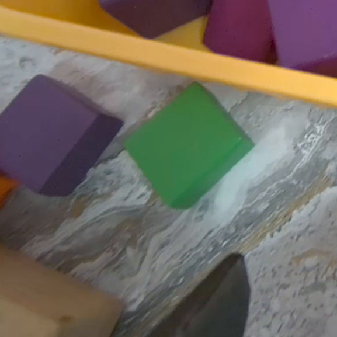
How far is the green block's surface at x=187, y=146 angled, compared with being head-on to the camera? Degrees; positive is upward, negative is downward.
9
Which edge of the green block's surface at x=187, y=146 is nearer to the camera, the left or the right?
the right edge
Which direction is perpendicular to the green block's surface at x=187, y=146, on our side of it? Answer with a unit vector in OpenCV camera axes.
[-0.44, -0.11, -0.89]
